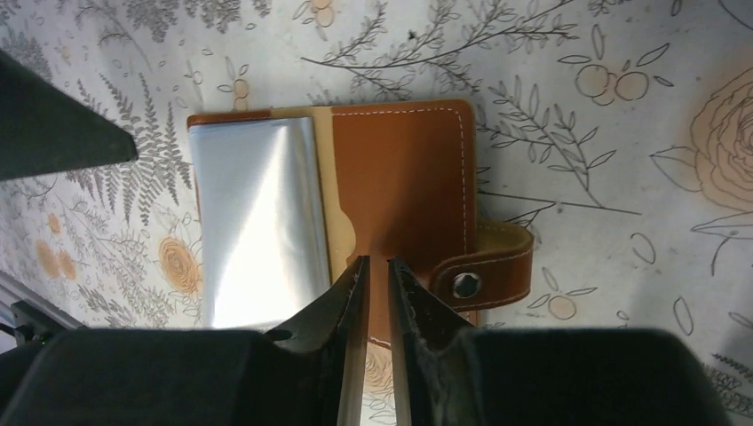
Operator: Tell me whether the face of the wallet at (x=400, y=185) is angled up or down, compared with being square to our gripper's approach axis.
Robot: up
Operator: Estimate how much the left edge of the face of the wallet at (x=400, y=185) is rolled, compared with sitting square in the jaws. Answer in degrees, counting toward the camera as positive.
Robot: -36
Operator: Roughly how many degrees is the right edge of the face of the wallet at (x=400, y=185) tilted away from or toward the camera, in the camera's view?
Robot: toward by 35 deg
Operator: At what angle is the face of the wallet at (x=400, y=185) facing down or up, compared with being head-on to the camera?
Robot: down by 16 deg
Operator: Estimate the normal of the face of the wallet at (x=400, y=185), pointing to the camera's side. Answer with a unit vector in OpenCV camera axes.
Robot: [-0.60, 0.28, -0.75]
